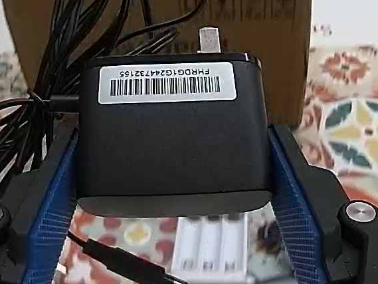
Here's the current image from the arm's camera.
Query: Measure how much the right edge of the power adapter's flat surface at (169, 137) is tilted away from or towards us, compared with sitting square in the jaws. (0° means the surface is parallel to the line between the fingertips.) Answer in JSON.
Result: {"direction": "towards", "degrees": 2}
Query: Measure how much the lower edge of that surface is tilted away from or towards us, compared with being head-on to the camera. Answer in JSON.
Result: {"direction": "towards", "degrees": 17}
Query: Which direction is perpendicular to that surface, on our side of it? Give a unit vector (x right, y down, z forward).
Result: (0.01, -0.27, -0.96)
